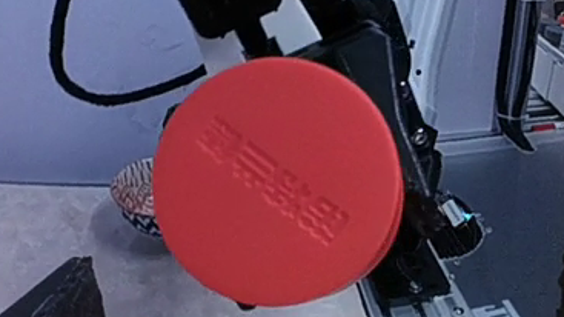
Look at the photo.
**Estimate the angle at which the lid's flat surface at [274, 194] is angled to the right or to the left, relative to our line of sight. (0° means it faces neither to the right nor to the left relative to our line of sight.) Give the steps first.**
Normal (right, down, forward): x=-0.23, y=-0.08, z=-0.97
Result: left by 14°

